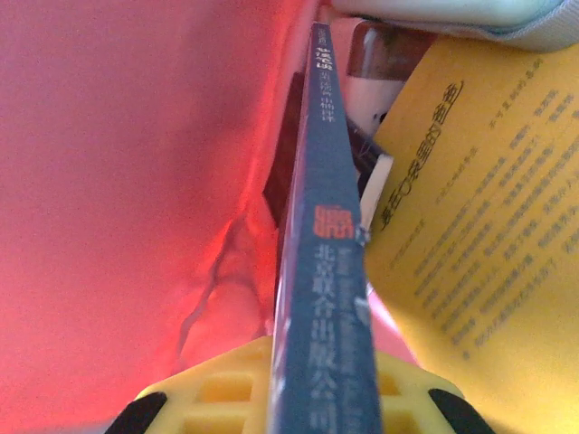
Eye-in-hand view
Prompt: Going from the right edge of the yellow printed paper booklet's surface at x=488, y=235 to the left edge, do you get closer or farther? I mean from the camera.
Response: Farther.

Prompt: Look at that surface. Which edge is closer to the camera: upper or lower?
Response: Lower.

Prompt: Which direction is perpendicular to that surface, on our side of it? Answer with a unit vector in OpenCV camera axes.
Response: [-0.90, -0.16, -0.40]

